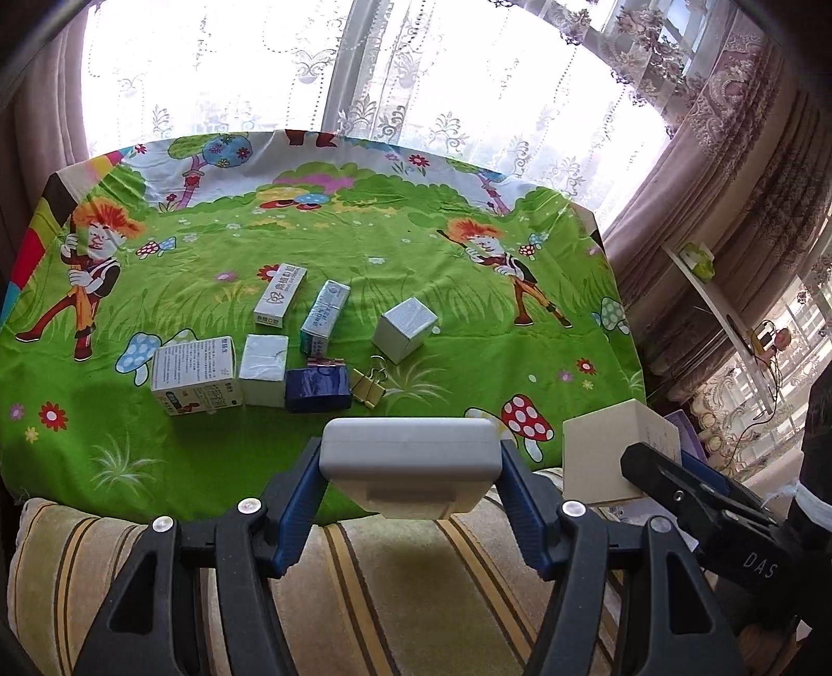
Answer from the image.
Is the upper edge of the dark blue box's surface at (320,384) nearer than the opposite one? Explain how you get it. Normal (right, down, forward): [0.19, -0.68, -0.71]
Result: no
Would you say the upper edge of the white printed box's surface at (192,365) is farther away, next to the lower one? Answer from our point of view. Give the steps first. Normal (right, down, forward): [0.28, -0.62, -0.74]
Result: yes
